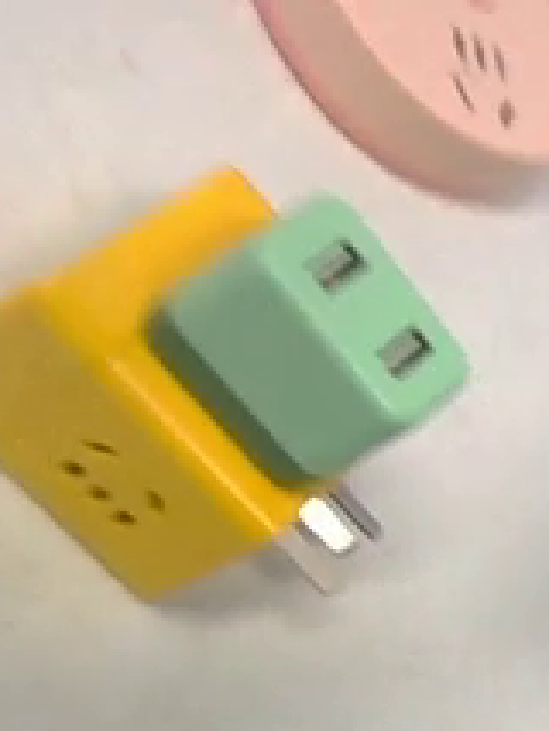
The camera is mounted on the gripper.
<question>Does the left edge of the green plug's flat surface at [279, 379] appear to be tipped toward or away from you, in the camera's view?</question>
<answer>Away</answer>
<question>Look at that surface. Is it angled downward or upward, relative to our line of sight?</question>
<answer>Down</answer>
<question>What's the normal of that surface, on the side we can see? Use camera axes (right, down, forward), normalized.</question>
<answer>(-0.61, 0.48, -0.63)</answer>
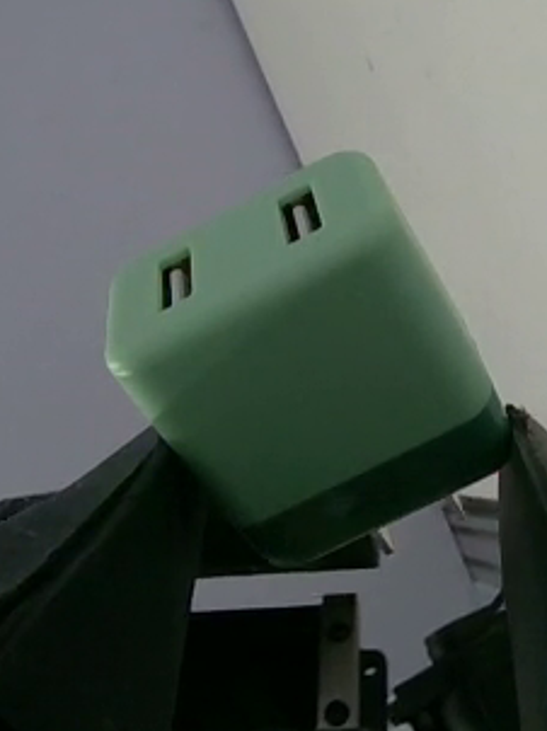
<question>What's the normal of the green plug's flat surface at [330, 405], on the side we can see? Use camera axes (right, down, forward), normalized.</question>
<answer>(0.07, 0.56, -0.83)</answer>
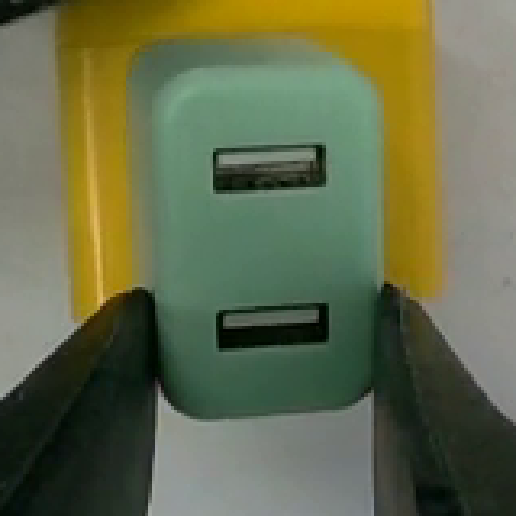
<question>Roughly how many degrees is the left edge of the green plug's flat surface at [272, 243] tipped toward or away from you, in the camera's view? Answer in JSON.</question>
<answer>{"direction": "toward", "degrees": 12}</answer>
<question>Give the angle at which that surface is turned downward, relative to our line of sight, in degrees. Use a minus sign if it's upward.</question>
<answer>6</answer>
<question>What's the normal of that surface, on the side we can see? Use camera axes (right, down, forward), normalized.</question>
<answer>(0.19, 0.11, -0.98)</answer>
